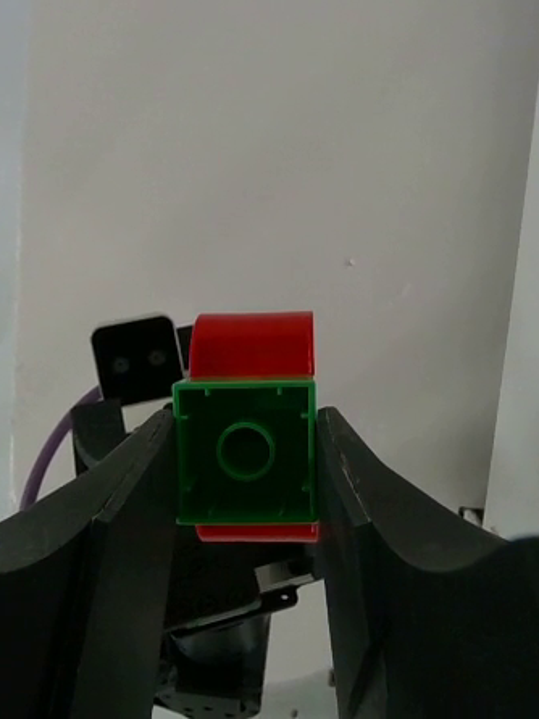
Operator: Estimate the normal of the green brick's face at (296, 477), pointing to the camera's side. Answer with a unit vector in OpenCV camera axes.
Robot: [-0.08, 0.05, -1.00]
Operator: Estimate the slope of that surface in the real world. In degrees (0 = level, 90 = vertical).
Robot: 90°
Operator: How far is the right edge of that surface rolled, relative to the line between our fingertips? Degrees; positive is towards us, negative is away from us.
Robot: 4
